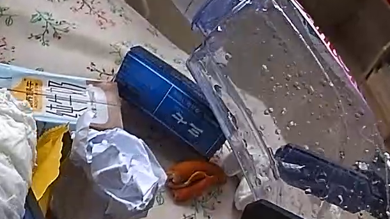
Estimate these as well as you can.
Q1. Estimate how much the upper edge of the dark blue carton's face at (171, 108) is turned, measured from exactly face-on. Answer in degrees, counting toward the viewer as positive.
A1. 22

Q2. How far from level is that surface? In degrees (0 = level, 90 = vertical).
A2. 74 deg

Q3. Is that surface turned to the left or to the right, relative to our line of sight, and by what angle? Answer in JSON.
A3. {"direction": "left", "degrees": 8}

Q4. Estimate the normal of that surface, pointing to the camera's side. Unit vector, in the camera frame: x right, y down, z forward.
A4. (-0.07, 0.37, -0.93)

